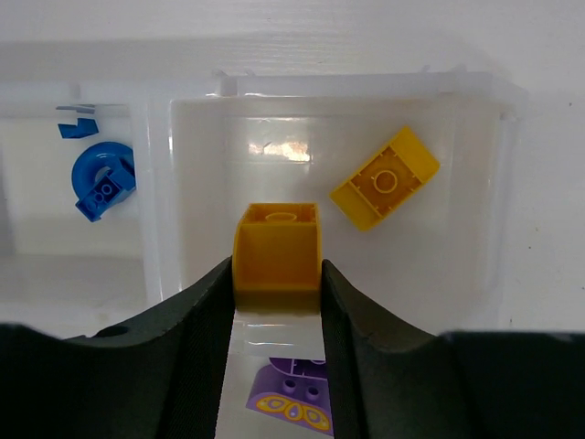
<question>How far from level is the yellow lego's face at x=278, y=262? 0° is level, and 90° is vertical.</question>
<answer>27 deg</answer>
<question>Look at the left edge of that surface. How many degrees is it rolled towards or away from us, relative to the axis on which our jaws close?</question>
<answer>away from us by 1 deg</answer>
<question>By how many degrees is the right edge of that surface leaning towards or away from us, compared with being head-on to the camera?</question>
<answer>towards us by 3 deg</answer>
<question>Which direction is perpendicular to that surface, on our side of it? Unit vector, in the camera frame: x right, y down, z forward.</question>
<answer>(-0.01, -0.25, -0.97)</answer>
